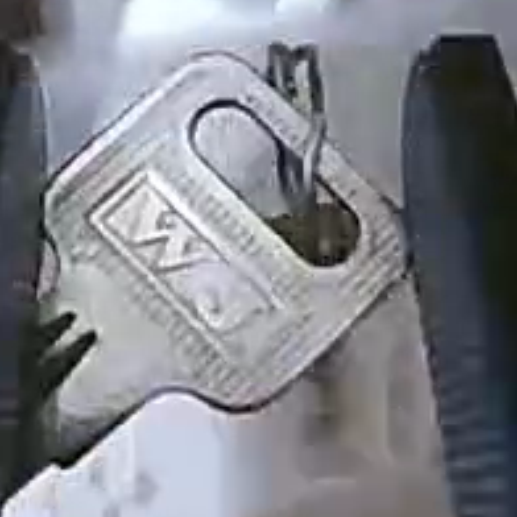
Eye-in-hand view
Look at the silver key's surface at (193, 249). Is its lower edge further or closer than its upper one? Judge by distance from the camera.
Closer.
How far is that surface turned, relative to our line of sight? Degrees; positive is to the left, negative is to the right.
3
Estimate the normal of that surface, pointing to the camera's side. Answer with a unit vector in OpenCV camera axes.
x=-0.01, y=-0.28, z=-0.96
